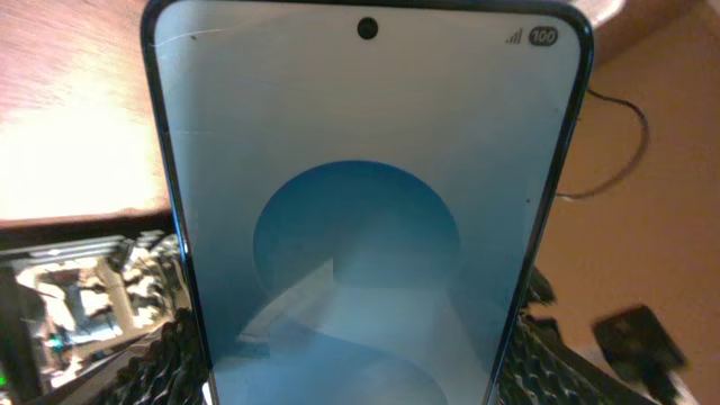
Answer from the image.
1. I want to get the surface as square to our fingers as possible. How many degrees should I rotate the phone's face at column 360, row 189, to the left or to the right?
turn it 1 degree to the right
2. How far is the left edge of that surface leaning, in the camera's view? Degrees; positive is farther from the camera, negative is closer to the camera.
1
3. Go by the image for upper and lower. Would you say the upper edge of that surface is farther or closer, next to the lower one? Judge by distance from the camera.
closer
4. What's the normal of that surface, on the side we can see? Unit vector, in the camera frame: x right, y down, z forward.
x=-0.02, y=0.38, z=-0.92
